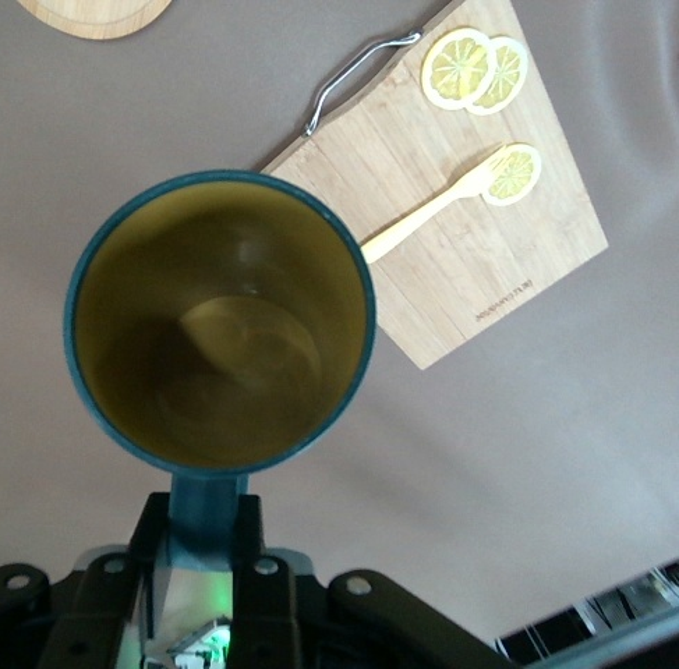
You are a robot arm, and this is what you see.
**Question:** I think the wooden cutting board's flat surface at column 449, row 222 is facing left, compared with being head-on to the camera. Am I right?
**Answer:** No.

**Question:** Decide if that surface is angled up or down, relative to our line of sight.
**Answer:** Down.

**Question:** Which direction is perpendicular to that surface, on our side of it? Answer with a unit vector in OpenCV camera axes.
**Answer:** (0.32, 0.62, -0.72)

